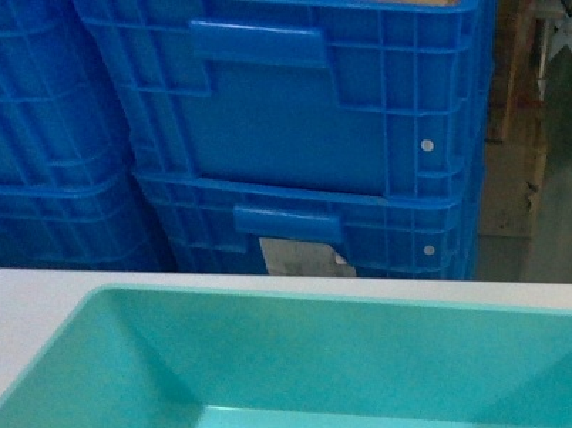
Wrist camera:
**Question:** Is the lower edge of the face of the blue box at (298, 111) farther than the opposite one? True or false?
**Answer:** True

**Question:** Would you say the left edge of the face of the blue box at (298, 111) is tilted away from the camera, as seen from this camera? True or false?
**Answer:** True

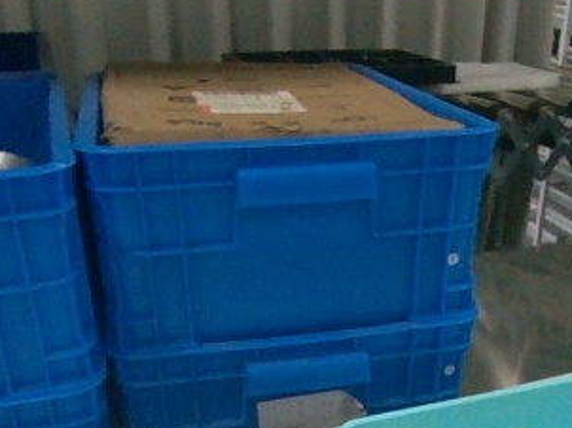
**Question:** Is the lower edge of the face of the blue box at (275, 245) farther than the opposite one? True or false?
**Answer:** True

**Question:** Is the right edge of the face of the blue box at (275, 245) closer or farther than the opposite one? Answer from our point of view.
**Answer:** Farther

